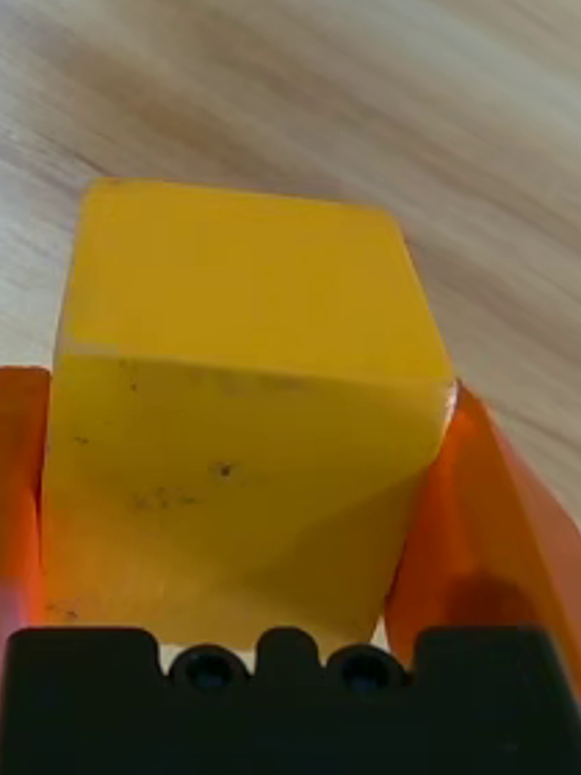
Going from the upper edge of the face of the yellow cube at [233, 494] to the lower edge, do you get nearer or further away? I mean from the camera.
Further away.
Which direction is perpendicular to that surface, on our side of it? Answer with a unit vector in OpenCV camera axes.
[0.09, 0.56, -0.83]
